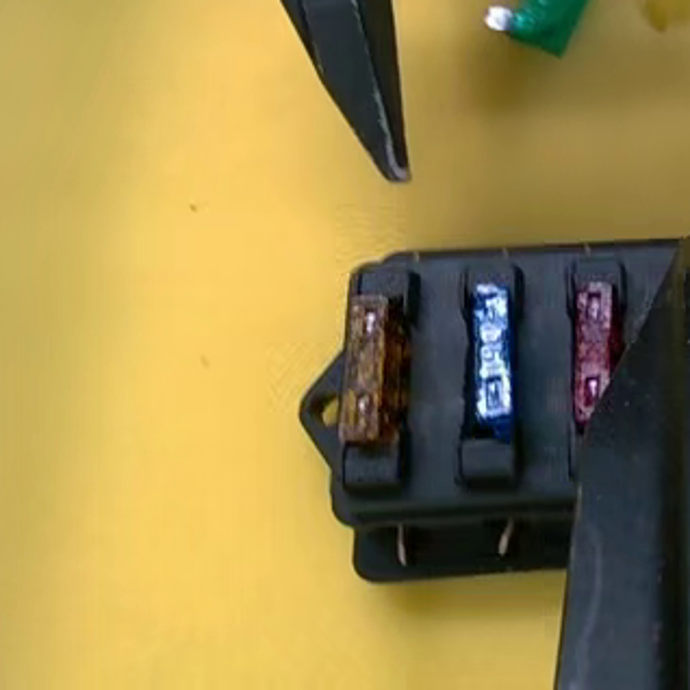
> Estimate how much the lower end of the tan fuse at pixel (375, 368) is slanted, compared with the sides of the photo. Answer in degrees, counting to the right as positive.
-5
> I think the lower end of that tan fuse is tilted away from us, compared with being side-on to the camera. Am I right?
Nope.
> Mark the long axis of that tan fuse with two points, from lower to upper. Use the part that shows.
(368, 443) and (381, 296)
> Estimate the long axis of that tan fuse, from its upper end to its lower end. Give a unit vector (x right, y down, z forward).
(-0.07, 0.96, -0.26)
